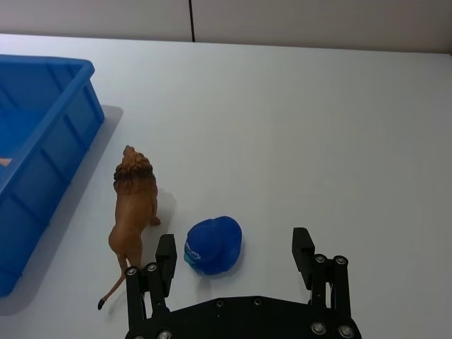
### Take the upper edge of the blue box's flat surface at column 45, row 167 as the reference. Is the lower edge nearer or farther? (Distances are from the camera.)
Farther

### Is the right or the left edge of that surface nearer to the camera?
The left edge

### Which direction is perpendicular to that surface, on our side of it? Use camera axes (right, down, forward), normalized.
[0.99, 0.13, 0.03]

